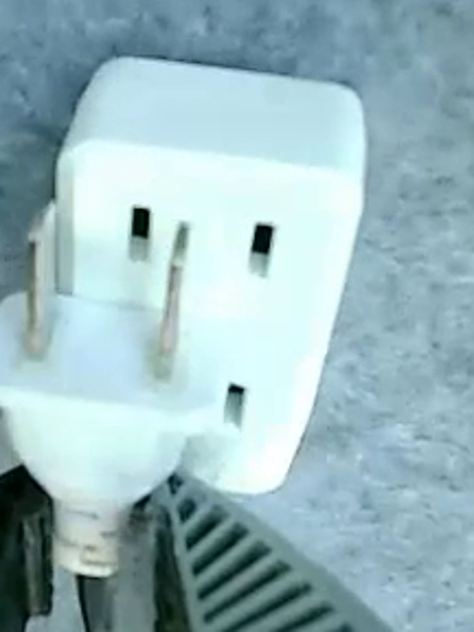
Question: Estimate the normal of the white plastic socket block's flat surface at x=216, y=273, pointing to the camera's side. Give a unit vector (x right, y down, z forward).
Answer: x=-0.05, y=0.61, z=-0.79

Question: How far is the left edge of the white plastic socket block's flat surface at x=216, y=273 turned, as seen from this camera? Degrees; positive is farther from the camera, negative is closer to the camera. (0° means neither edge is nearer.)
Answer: 5

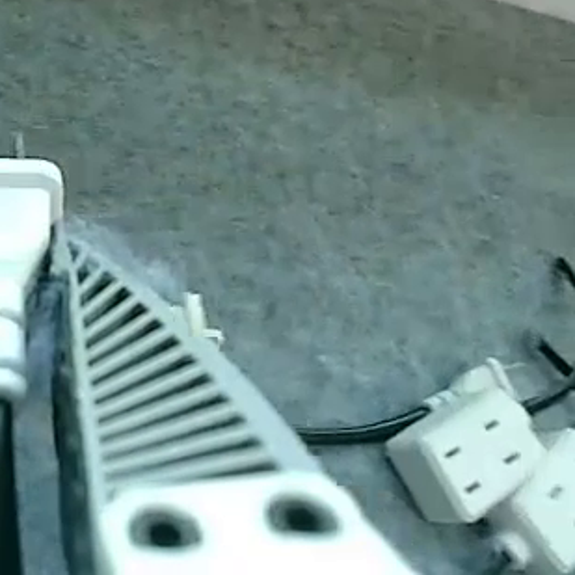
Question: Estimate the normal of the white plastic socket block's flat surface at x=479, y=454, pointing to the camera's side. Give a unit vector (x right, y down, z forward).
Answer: x=0.57, y=-0.40, z=-0.72

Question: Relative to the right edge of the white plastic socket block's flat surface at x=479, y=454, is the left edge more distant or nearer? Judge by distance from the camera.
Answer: Nearer.

